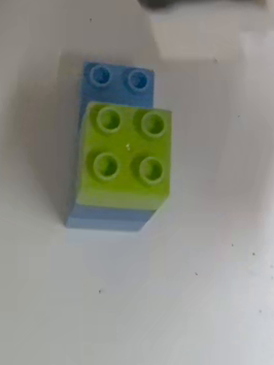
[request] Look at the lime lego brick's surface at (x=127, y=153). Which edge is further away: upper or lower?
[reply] The upper edge.
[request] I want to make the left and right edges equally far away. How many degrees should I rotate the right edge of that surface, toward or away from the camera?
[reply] Turn it toward the camera by 3°.
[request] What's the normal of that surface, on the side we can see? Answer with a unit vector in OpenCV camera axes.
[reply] (0.07, -0.29, -0.95)
